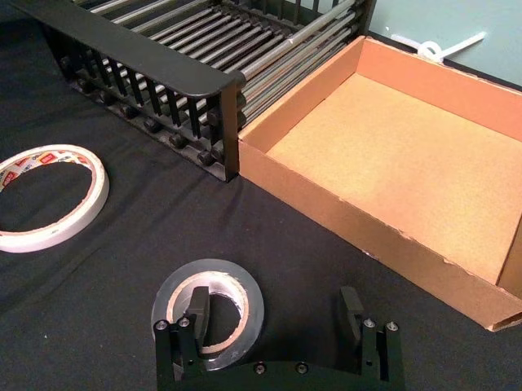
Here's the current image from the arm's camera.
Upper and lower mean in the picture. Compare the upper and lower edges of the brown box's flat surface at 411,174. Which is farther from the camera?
upper
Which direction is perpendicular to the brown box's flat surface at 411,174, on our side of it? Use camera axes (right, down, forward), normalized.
(0.02, -0.62, -0.79)
